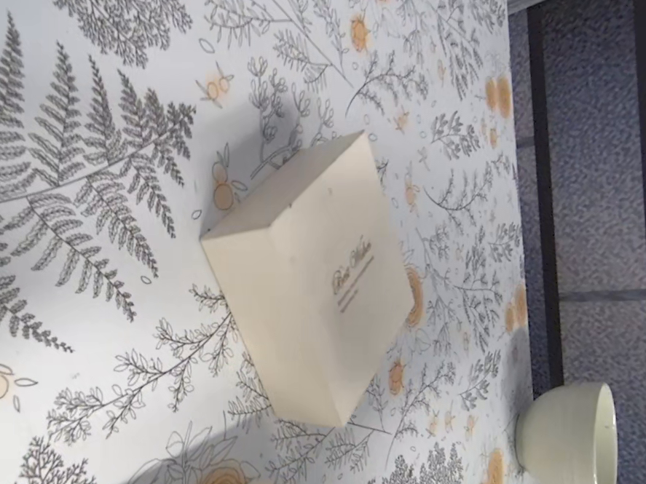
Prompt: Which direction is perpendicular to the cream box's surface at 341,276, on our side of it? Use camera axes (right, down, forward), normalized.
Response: [0.86, -0.11, -0.50]

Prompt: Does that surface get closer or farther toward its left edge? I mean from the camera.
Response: Closer.

